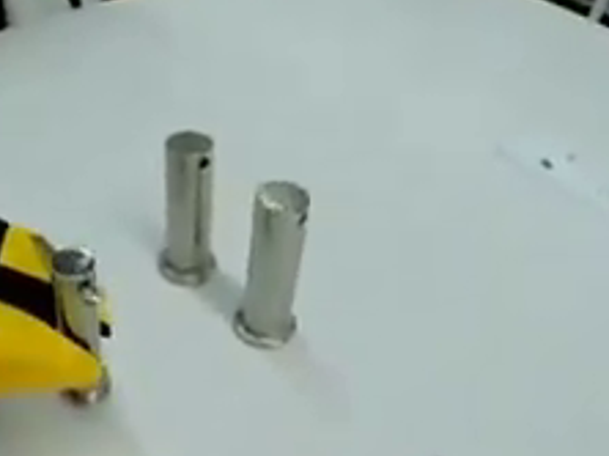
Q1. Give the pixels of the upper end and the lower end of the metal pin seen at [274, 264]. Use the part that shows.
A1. [285, 182] and [259, 347]

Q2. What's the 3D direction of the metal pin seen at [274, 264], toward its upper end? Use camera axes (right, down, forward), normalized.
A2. x=0.14, y=-0.80, z=-0.59

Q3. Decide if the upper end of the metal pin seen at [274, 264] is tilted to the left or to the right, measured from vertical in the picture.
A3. to the right

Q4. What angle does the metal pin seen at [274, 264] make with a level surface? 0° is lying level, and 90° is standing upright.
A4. 90°

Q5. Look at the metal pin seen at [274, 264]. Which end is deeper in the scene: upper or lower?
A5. the lower end

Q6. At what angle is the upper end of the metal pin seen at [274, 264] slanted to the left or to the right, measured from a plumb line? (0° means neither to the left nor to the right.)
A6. 0°

